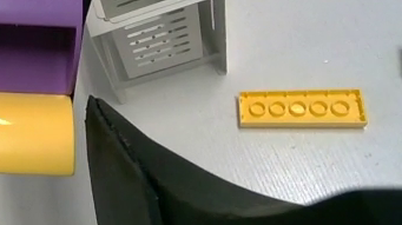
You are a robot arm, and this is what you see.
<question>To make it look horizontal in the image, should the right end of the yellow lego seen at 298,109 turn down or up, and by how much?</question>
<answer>0°</answer>
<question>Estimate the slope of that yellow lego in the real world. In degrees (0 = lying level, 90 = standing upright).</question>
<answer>0°</answer>
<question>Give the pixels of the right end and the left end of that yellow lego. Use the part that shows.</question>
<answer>366,109 and 239,109</answer>
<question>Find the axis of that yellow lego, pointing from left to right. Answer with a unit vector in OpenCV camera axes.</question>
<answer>x=1.00, y=-0.01, z=-0.06</answer>
